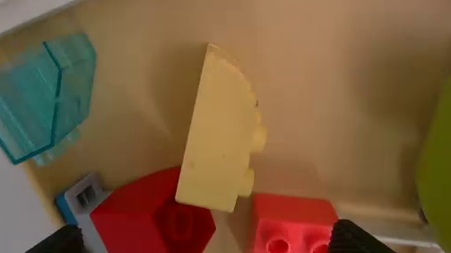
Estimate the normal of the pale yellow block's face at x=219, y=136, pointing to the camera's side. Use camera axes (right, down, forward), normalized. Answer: [-0.04, 0.30, -0.95]
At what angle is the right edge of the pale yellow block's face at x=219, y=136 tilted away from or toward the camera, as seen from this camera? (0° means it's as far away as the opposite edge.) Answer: toward by 4 degrees
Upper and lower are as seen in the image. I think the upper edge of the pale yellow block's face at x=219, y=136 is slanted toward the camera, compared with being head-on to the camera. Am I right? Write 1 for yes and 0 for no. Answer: 1
